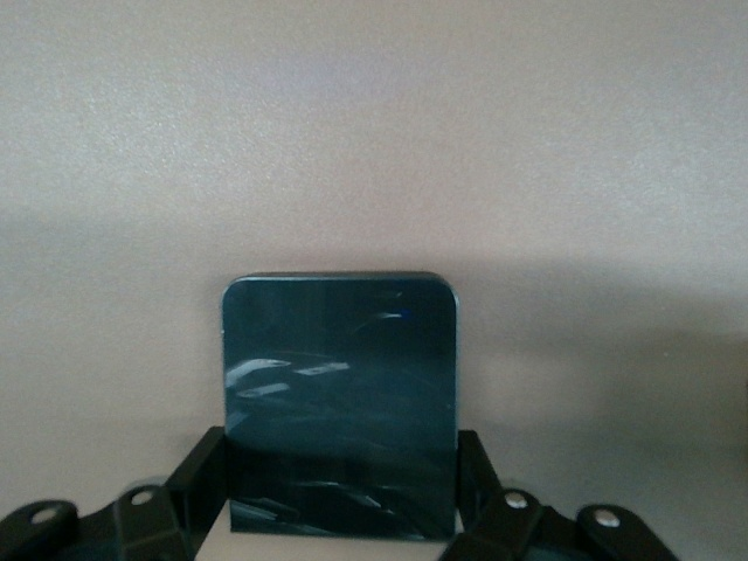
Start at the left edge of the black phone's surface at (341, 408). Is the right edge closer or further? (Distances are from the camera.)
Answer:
closer
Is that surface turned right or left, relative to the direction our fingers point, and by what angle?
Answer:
left by 5°
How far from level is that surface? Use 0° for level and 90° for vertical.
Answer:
8°
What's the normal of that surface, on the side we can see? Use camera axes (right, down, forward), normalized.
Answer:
(-0.08, 0.04, -1.00)
